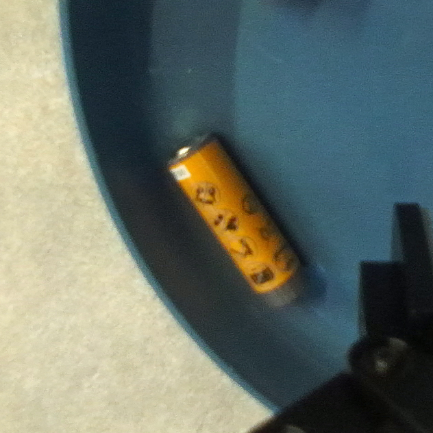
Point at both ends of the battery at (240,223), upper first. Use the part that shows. (185,145) and (295,300)
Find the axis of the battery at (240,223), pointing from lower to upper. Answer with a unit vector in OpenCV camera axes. [-0.56, -0.79, -0.27]
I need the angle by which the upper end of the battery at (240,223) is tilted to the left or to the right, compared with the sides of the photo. 35 degrees to the left
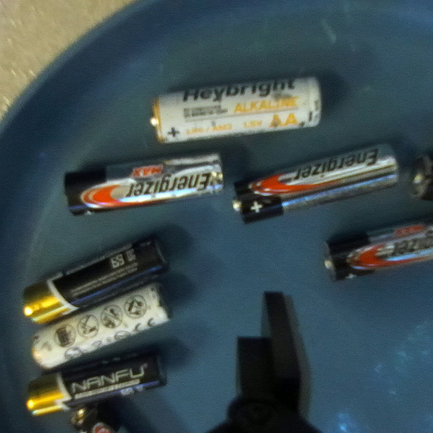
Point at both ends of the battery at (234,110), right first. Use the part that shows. (320,98) and (150,122)
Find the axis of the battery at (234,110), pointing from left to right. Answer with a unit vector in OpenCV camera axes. [0.99, -0.13, 0.01]
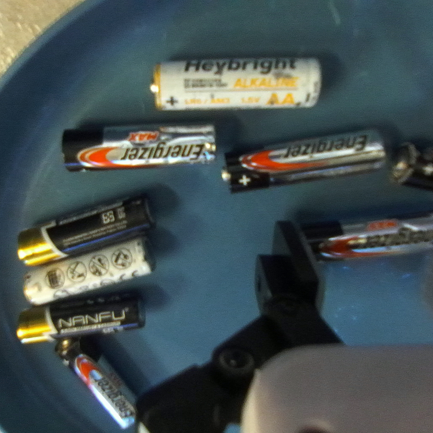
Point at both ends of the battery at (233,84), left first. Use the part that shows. (150,86) and (321,82)
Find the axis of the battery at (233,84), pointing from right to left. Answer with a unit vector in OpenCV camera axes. [-1.00, 0.01, -0.06]
